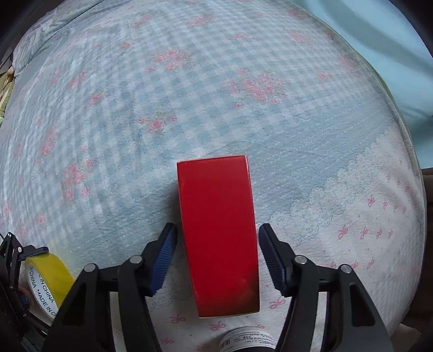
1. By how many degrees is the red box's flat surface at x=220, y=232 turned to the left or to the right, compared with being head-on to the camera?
To the right by 1°
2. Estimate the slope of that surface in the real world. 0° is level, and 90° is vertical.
1°
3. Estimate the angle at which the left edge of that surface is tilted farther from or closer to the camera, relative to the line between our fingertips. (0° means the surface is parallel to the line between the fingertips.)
0°
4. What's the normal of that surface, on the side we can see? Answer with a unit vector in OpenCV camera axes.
x=-0.01, y=-0.15, z=-0.99
